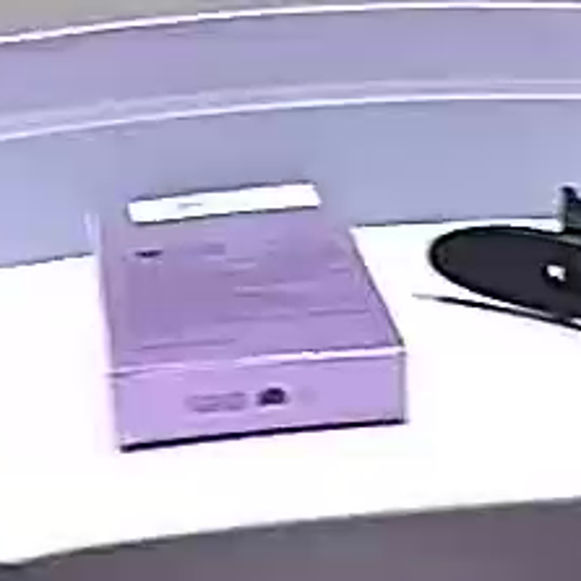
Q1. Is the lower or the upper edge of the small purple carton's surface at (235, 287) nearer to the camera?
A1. lower

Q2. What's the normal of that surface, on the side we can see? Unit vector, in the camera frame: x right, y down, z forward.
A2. (-0.01, -0.92, -0.39)

